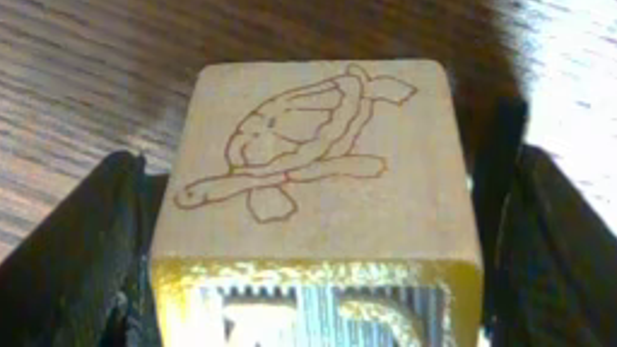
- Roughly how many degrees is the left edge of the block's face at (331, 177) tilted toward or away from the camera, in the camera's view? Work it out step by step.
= Normal (right, down, forward): [-0.06, -0.69, -0.72]
Result: 3 deg away
